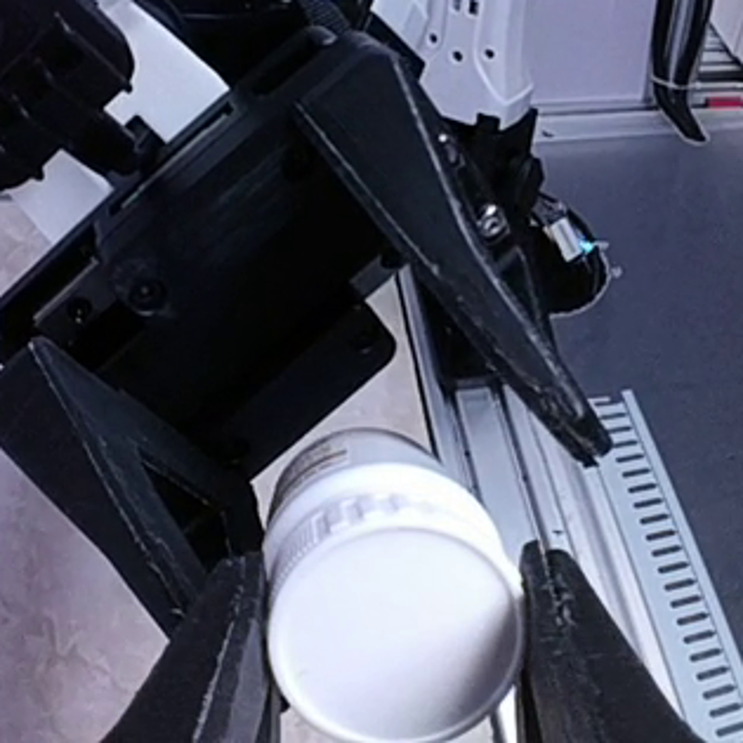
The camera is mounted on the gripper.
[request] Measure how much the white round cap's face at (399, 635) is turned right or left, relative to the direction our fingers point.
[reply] 7° right.
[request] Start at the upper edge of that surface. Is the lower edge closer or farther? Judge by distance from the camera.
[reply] Farther.
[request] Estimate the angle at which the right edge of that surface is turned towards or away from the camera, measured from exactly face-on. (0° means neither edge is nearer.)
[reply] 8° away.
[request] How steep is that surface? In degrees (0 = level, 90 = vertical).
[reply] 49°.
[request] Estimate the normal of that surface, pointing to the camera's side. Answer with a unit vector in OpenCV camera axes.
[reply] x=0.09, y=0.15, z=-0.98
